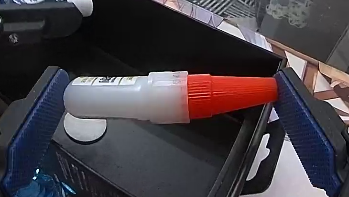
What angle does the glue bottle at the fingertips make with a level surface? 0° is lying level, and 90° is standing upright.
11°.
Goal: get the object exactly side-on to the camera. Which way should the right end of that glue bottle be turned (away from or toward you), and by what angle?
0°.
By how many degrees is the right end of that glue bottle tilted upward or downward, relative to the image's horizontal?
Upward by 2°.
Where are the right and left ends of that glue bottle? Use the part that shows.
(277, 89) and (64, 97)
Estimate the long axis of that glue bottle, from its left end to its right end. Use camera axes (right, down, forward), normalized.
x=1.00, y=-0.04, z=0.01
